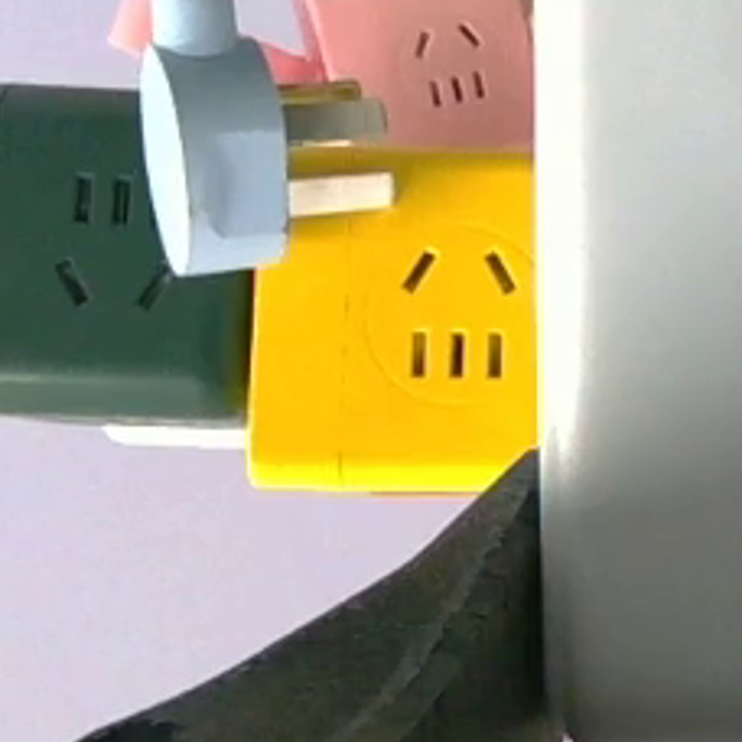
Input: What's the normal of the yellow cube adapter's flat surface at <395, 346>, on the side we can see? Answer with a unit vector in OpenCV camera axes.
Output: x=-0.20, y=-0.07, z=-0.98
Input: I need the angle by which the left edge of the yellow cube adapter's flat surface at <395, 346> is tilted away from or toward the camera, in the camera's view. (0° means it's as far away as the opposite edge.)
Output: away by 11 degrees
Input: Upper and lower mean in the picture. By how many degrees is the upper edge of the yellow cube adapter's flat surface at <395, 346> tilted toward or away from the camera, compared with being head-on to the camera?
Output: away by 5 degrees
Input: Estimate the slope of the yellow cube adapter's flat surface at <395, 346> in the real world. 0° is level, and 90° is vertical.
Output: 76 degrees
